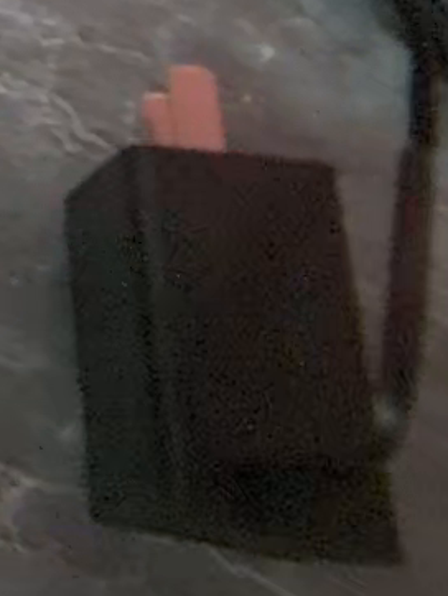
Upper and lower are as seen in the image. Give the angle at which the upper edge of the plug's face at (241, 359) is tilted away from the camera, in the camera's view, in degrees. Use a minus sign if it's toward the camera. 10
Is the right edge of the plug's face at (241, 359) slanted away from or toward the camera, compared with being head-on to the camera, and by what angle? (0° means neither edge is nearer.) Away from the camera by 22 degrees
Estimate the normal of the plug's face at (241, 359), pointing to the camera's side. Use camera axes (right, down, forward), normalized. x=0.37, y=-0.19, z=-0.91
